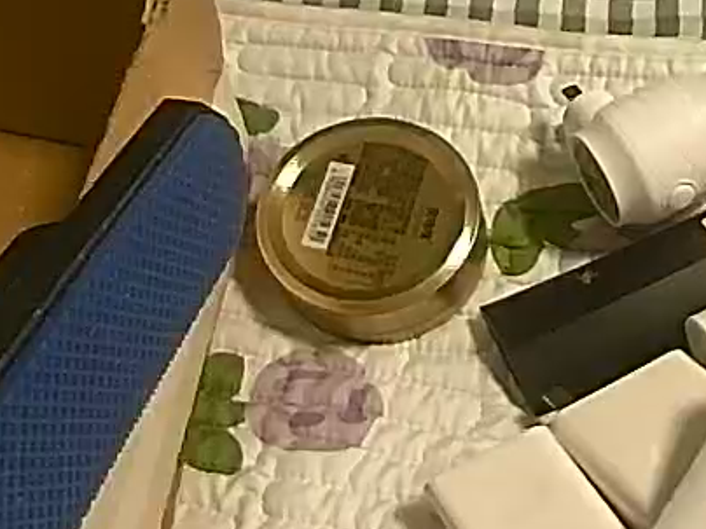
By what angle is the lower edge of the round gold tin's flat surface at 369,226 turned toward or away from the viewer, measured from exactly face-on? toward by 29 deg
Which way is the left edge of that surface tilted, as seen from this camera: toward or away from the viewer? away
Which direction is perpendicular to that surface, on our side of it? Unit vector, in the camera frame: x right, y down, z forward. (-0.22, -0.45, -0.87)
